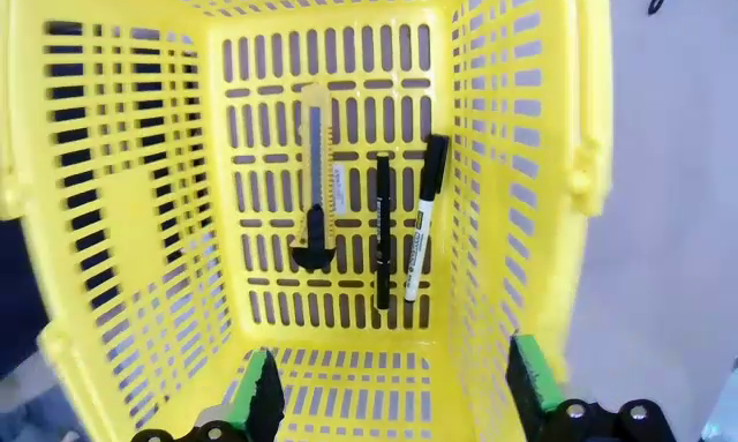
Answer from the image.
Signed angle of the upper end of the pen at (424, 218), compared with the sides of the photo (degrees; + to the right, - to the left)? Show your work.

Ends: upper (438, 135); lower (407, 301)
Result: 11

